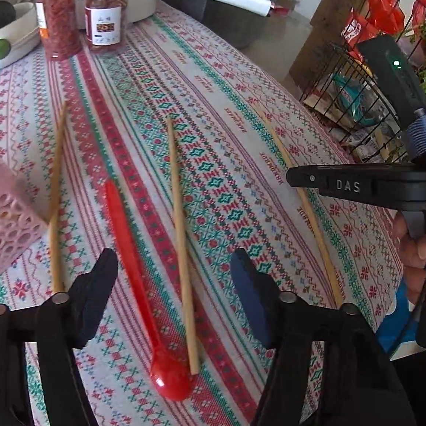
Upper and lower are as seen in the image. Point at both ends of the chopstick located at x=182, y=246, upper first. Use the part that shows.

x=169, y=115 and x=194, y=374

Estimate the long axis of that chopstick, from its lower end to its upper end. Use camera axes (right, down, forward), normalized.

(-0.15, -0.92, 0.37)

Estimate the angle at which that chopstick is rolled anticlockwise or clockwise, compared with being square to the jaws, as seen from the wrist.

anticlockwise by 7 degrees

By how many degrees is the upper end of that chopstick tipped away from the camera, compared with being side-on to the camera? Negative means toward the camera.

21

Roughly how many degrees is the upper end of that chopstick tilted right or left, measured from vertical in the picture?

left by 6 degrees

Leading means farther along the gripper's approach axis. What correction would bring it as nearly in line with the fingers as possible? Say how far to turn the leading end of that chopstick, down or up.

turn it down by 47 degrees

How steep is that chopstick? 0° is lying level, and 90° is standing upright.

3 degrees

